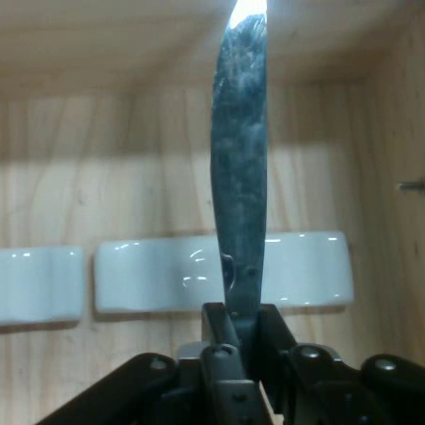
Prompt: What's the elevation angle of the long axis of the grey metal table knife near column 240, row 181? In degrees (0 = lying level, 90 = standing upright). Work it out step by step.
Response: Ends: upper column 239, row 0; lower column 243, row 352
Axis, lower to upper (right, down, forward): [-0.02, -0.99, -0.15]
Up: [0.11, -0.27, -0.96]
Result: 24 deg

